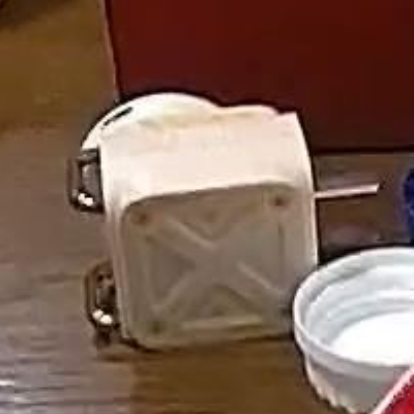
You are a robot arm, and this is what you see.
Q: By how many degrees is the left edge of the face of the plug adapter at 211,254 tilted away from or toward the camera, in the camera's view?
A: toward the camera by 5°
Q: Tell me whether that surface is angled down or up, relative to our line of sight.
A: down
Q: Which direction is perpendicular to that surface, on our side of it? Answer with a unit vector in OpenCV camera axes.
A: (0.08, 0.47, -0.88)
